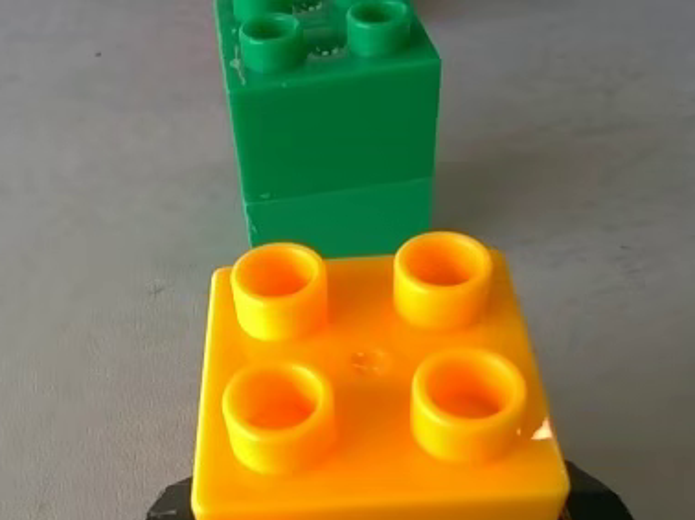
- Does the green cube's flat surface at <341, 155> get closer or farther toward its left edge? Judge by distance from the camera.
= Closer
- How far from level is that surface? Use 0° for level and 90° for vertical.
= 88°
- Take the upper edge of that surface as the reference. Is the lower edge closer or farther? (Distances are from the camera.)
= Farther
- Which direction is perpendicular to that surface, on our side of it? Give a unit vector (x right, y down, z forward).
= [0.14, 0.65, -0.74]
